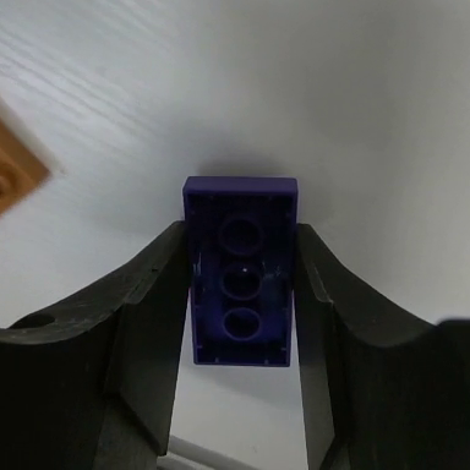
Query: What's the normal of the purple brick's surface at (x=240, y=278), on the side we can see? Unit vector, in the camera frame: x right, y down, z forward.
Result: x=-0.06, y=0.45, z=-0.89
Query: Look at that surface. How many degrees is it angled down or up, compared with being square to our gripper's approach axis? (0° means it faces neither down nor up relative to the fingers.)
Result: 30 degrees up
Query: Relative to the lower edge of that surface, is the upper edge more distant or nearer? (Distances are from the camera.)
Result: nearer
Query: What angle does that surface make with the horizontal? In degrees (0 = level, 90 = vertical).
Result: 6 degrees
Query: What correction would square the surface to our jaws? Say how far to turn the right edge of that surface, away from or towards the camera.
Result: 0 degrees
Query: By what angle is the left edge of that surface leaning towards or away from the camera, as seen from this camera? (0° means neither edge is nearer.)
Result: 3 degrees away
